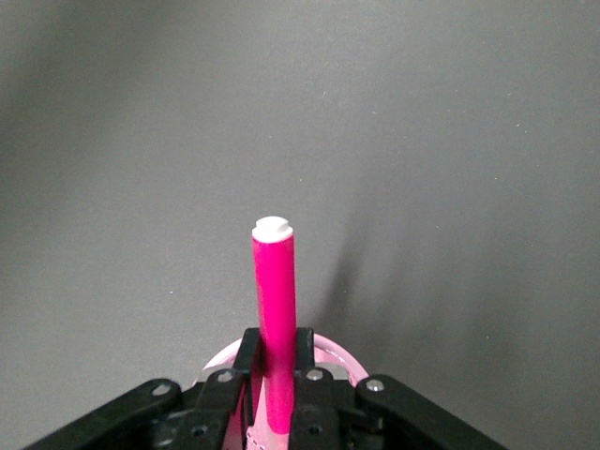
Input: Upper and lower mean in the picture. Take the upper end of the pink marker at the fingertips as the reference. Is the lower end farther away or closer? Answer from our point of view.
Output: farther away
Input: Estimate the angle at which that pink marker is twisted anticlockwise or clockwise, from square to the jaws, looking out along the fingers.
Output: 0 degrees
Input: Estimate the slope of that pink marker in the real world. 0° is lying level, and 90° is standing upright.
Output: 35 degrees
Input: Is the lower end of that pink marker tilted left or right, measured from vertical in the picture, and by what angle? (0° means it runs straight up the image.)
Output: 3 degrees right
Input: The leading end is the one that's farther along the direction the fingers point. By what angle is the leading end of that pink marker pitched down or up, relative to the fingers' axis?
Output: 75 degrees down
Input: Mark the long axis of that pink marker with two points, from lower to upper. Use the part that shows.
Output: (x=283, y=433) and (x=270, y=216)
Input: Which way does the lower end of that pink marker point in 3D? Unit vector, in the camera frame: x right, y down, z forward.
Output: [0.02, 0.94, 0.34]
